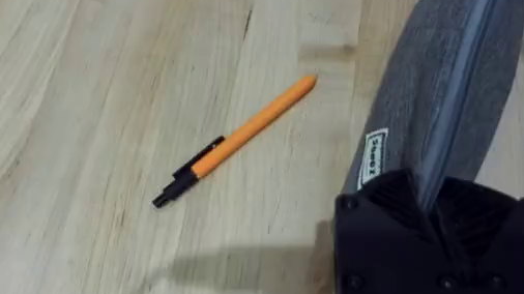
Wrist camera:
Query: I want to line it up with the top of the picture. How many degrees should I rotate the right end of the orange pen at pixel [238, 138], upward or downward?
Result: turn it 38° downward
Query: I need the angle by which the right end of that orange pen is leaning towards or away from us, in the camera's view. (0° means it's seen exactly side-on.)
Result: 6° away from us
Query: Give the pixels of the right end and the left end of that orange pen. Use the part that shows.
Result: [316, 77] and [153, 203]
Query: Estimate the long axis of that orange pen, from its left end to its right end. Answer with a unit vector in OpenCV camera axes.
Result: x=0.77, y=-0.62, z=0.13
